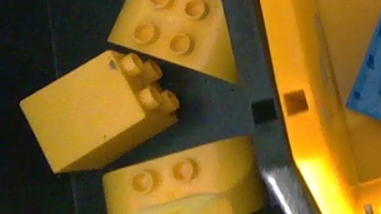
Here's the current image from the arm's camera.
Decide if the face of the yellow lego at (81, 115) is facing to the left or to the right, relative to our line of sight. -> To the left
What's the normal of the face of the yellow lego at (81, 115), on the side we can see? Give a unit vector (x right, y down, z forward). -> [-0.35, -0.09, -0.93]
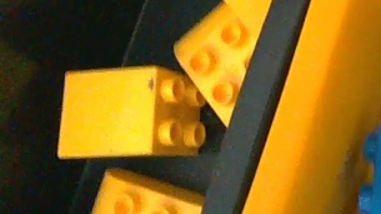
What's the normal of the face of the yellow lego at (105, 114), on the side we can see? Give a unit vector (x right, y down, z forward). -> [-0.51, -0.11, -0.85]
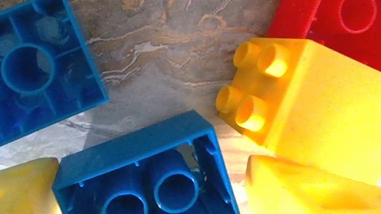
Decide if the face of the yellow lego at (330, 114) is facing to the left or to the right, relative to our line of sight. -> To the right
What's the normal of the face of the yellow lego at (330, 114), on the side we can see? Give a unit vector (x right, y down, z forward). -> [0.25, 0.24, -0.94]
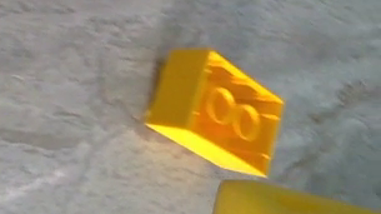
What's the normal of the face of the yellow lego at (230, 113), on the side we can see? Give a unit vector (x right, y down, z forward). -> [0.72, 0.12, -0.68]
